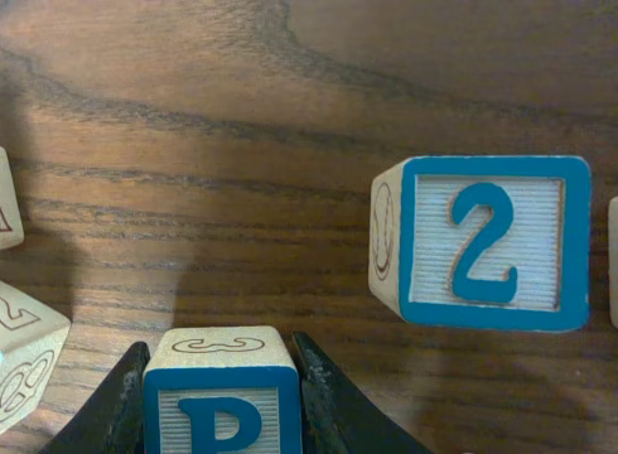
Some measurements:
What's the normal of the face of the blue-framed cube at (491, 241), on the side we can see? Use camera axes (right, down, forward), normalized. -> [0.03, -0.01, -1.00]
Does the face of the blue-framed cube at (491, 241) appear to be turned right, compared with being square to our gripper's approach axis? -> no
